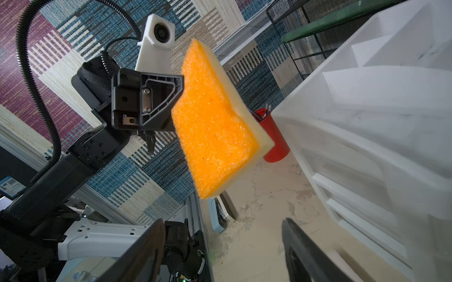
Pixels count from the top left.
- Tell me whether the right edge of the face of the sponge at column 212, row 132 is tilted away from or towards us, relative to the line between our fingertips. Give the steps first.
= Normal (right, down, forward): x=-0.66, y=-0.11, z=-0.75
Line between the fingertips: x=1.00, y=0.01, z=0.01
Result: towards
